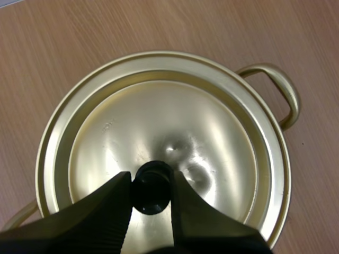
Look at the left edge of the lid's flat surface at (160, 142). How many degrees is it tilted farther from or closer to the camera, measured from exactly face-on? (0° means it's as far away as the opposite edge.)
Farther from the camera by 4 degrees
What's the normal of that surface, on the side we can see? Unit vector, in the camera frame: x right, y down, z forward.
x=-0.03, y=-0.03, z=-1.00
